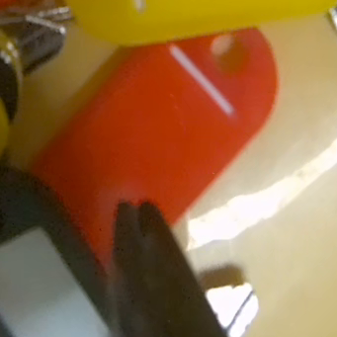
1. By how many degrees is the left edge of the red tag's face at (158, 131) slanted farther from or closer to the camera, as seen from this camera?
Closer by 11 degrees
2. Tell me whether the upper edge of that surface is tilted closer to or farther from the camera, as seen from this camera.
Closer
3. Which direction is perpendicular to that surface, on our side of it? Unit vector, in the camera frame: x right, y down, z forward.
(0.19, 0.43, -0.88)
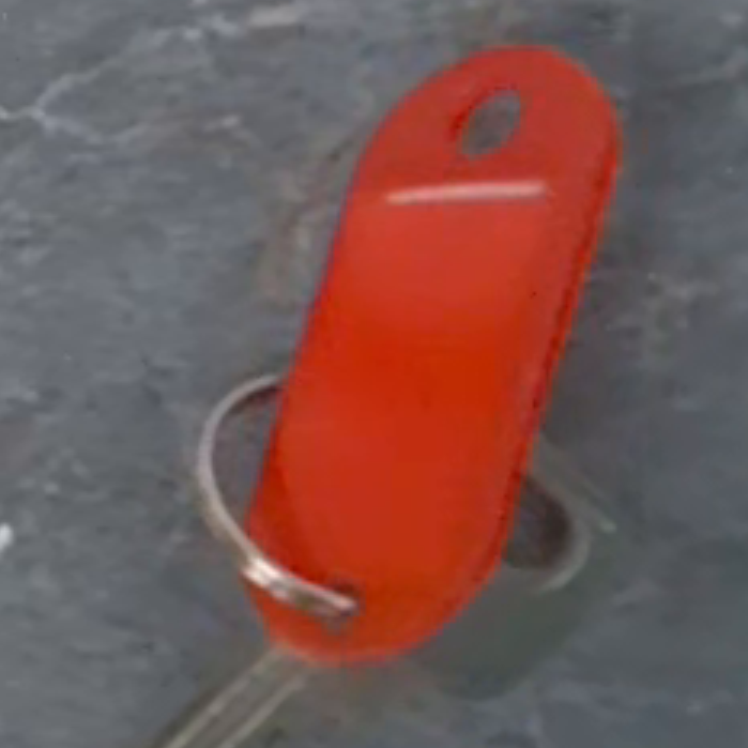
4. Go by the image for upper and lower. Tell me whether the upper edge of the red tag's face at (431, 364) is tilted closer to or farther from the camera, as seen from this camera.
Farther
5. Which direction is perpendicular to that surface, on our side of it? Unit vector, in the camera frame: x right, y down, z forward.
(-0.44, -0.45, -0.78)
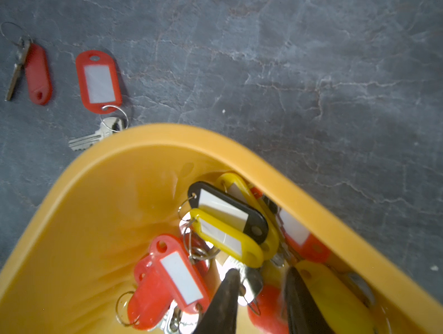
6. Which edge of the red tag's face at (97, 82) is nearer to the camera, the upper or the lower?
Lower
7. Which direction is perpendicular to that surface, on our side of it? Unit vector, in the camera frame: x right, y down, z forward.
(0.11, -0.31, -0.95)
